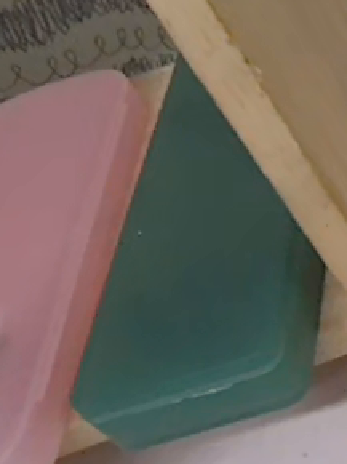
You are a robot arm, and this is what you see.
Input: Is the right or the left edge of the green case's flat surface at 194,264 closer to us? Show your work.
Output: Normal (right, down, forward): (-0.54, -0.65, -0.54)
Result: Right
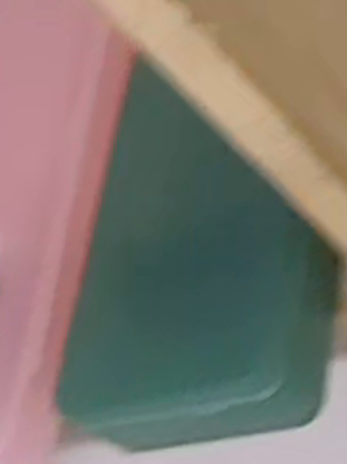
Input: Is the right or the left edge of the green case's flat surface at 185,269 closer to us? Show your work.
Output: Normal (right, down, forward): (-0.63, -0.46, -0.62)
Result: Right
